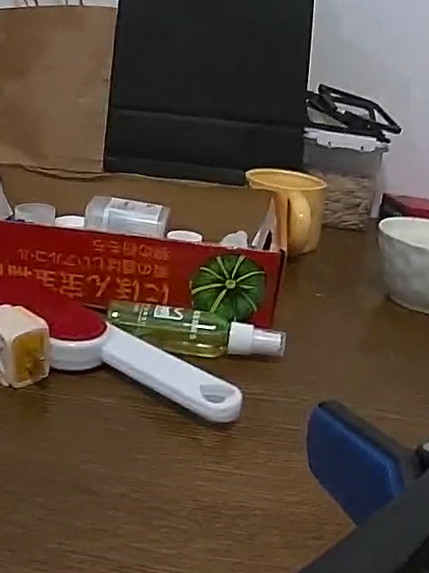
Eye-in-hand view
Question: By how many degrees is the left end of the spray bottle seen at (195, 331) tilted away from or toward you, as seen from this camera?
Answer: 1 degree toward

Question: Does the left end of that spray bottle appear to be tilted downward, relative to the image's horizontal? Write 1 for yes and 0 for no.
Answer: 0

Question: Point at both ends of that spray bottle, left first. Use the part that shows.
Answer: (106, 313) and (284, 349)

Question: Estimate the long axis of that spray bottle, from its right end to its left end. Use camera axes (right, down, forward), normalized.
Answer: (-0.98, -0.20, -0.04)

